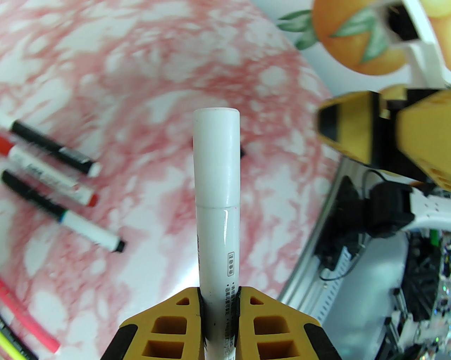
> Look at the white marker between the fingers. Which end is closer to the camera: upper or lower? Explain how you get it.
Ends: upper 216,108; lower 218,359
Axis, lower to upper (right, down, forward): [0.00, -0.99, -0.12]
Result: The upper end.
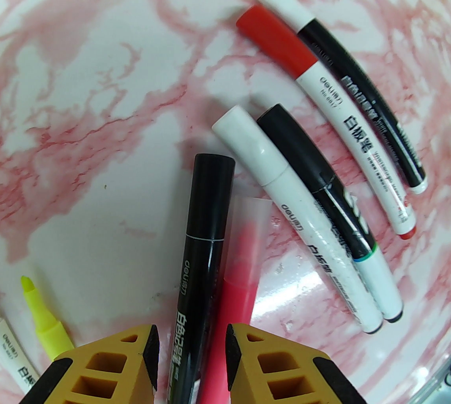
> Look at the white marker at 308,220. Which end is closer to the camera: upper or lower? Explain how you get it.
Ends: upper 225,114; lower 375,331
Axis, lower to upper (right, down, forward): [-0.63, -0.76, -0.16]
Result: The upper end.
